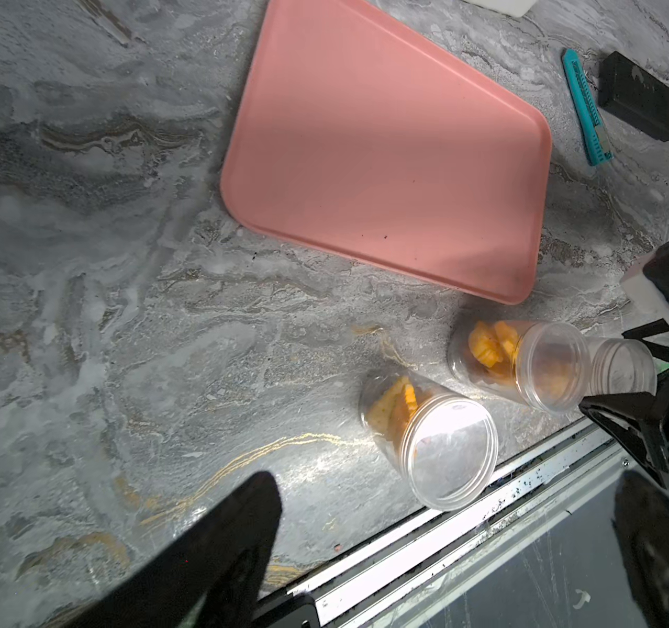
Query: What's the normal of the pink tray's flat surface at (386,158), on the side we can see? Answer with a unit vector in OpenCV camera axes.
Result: [0.18, -0.03, -0.98]
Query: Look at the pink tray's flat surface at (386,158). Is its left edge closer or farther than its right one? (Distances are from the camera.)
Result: closer
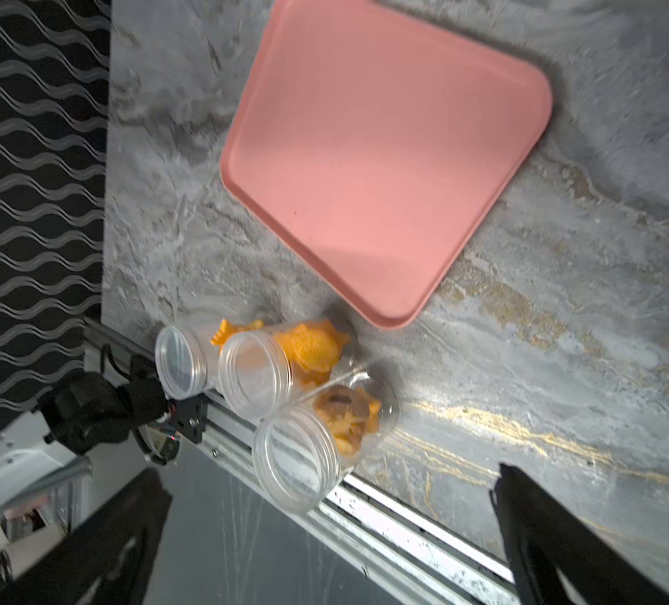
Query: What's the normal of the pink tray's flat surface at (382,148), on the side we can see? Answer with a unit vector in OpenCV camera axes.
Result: [-0.55, 0.07, -0.83]
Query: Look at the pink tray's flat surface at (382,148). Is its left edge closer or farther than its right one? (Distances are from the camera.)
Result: farther
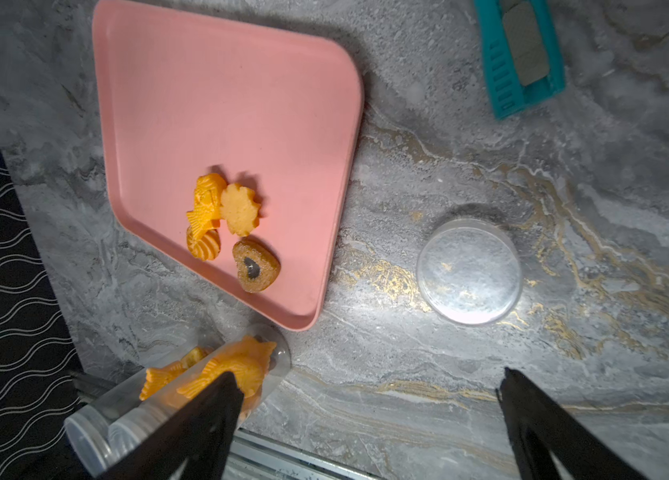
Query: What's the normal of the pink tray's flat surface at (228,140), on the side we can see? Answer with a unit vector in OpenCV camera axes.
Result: [-0.52, 0.25, -0.82]
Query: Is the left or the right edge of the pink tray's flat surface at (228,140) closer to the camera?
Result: right
